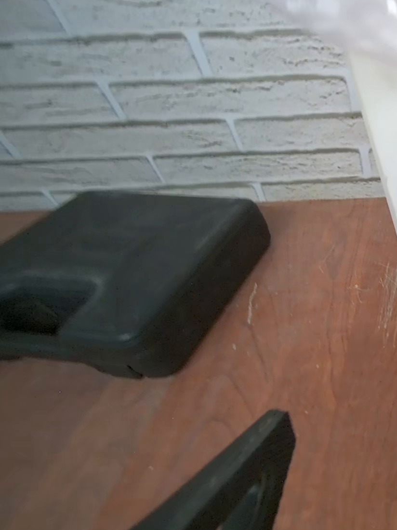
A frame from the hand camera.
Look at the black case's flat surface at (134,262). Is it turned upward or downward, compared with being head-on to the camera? upward
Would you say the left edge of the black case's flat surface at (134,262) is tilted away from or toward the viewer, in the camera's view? away from the viewer
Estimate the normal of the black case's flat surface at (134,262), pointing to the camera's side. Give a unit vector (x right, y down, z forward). [-0.48, -0.69, -0.55]
